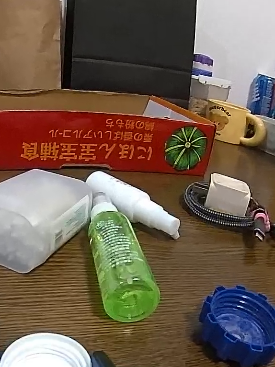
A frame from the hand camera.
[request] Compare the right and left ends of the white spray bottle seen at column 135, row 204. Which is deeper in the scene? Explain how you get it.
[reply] Ends: right column 180, row 235; left column 89, row 174
Axis, left to right (right, down, forward): [0.74, 0.46, -0.49]
Result: left
